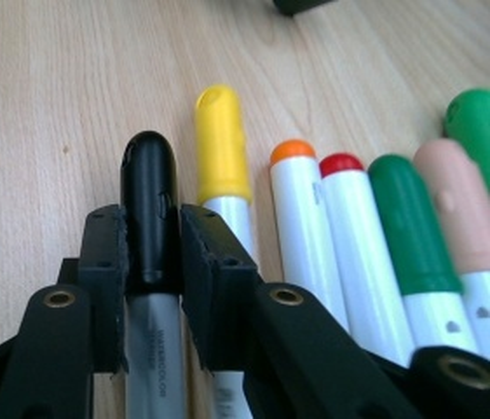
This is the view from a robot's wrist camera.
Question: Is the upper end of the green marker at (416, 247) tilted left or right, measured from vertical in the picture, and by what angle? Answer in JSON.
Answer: {"direction": "left", "degrees": 18}

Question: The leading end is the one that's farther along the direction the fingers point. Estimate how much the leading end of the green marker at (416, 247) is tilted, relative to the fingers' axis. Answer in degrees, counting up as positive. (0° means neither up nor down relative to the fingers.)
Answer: 48

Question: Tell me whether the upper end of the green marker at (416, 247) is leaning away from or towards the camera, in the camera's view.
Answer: away

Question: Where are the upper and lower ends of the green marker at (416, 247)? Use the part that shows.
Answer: (387, 154) and (450, 352)

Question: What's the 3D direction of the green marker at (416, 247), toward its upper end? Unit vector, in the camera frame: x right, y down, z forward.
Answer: (-0.11, -0.91, 0.40)

